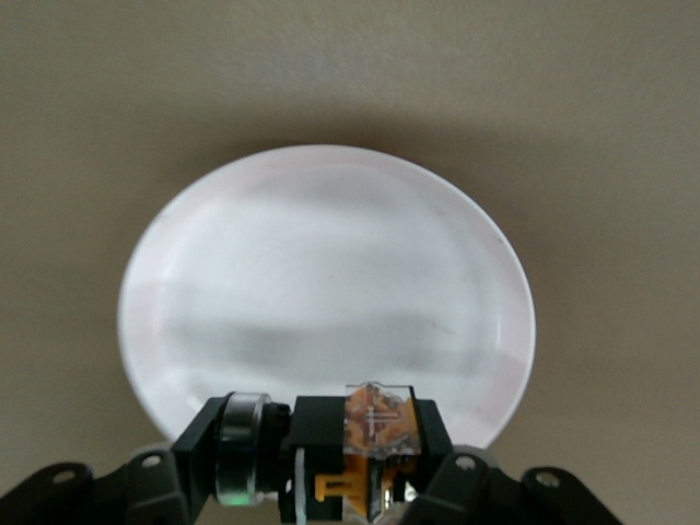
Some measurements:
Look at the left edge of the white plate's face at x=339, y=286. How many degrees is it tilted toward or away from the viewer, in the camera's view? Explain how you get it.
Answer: Normal (right, down, forward): [-0.02, 0.36, -0.93]
Result: 3 degrees away.
